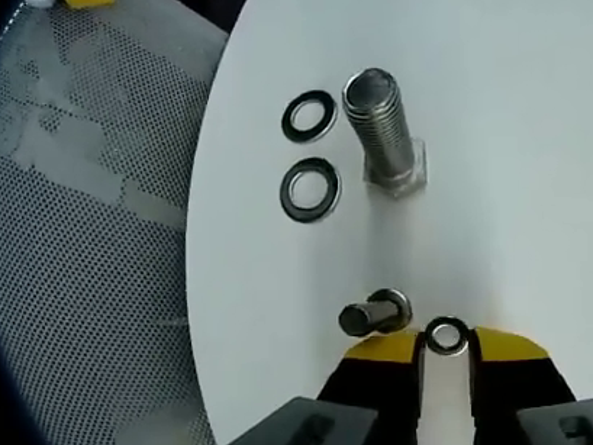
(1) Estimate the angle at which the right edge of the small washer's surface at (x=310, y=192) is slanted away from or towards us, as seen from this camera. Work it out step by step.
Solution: Normal (right, down, forward): x=-0.46, y=-0.21, z=-0.86
Result: 26° towards.
